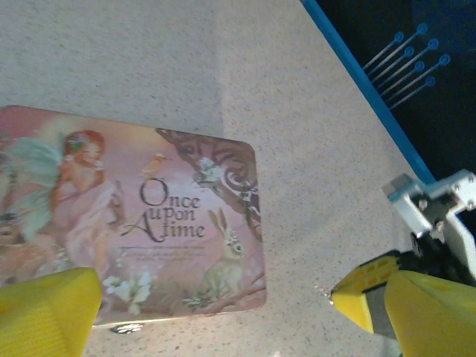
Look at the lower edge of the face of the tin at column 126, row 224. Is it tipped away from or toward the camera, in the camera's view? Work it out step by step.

Normal (right, down, forward): (0.40, -0.36, -0.85)
Result: toward

